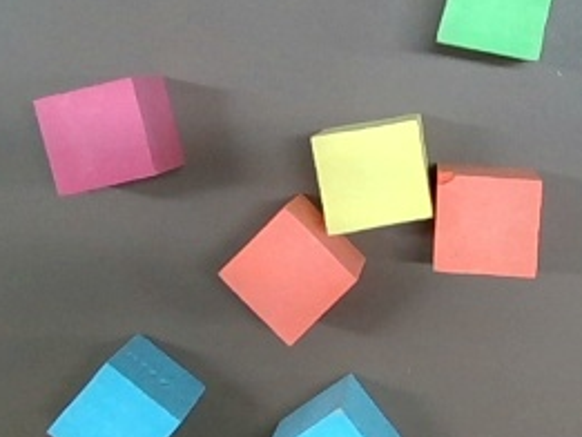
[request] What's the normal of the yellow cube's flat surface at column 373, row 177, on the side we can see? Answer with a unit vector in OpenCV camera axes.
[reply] [-0.18, 0.19, -0.96]
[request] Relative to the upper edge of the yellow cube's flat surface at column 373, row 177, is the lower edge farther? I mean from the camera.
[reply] Yes
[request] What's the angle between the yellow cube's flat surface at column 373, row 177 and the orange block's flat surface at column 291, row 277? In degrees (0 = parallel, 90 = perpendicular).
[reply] 2°
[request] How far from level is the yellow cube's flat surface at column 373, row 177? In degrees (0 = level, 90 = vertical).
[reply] 1°
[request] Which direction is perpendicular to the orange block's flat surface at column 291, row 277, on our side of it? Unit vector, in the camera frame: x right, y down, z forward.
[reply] [-0.20, 0.21, -0.96]
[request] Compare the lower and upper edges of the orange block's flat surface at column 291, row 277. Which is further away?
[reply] Lower
